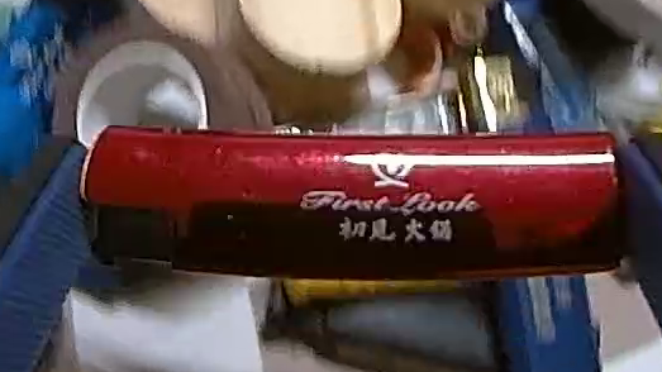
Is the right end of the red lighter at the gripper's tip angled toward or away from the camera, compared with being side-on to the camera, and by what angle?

toward the camera by 2°

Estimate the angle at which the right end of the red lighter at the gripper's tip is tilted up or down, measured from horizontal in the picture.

0°

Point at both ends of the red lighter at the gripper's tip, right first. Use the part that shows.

(623,200) and (81,196)

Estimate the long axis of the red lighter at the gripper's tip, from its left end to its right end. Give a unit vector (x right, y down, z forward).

[1.00, 0.01, -0.06]

